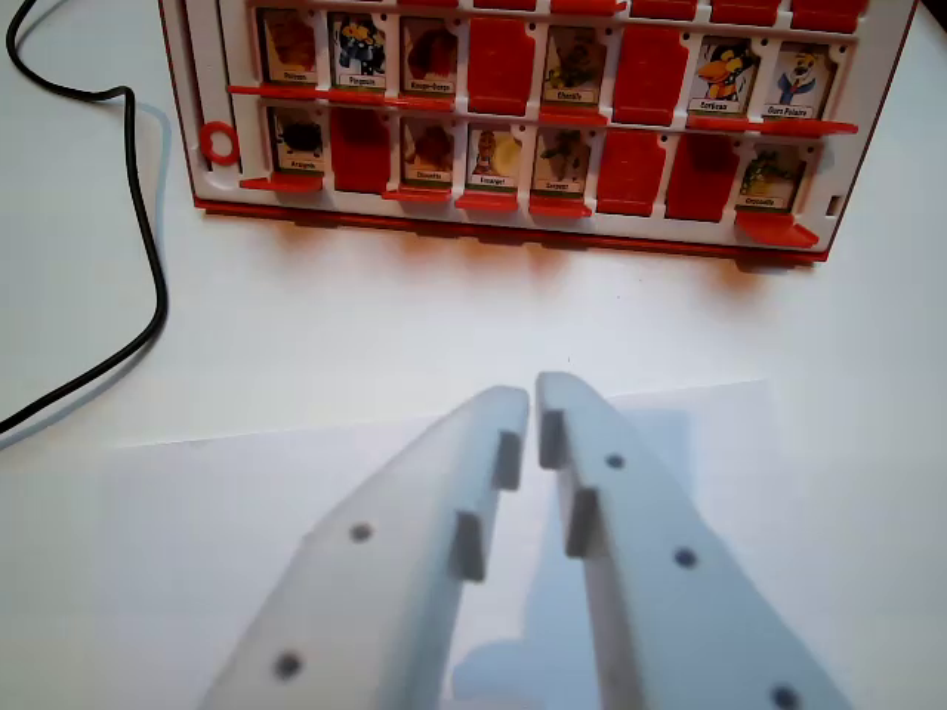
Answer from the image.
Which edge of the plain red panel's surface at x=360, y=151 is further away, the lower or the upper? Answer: Lower
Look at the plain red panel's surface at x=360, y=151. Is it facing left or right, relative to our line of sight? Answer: Left
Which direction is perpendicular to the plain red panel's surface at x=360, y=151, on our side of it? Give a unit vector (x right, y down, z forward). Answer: (-0.08, 0.55, -0.83)
